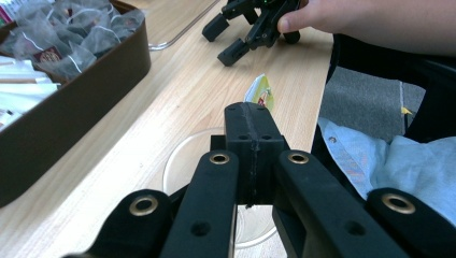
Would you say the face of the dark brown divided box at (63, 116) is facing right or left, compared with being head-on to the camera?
right
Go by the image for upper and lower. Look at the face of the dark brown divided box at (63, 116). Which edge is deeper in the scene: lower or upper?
the lower edge
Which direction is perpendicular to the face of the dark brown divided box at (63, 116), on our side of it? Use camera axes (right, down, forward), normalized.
(0.91, 0.40, -0.13)
